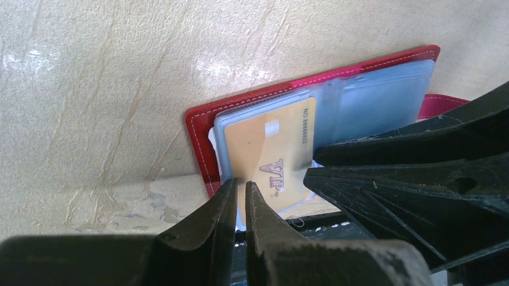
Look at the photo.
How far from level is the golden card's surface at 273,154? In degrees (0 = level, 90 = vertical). 4°
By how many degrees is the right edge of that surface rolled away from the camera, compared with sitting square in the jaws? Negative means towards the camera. 24
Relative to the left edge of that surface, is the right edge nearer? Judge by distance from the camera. No
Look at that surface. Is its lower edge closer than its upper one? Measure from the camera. No
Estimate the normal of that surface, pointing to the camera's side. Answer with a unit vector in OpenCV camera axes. [0.42, 0.52, -0.75]
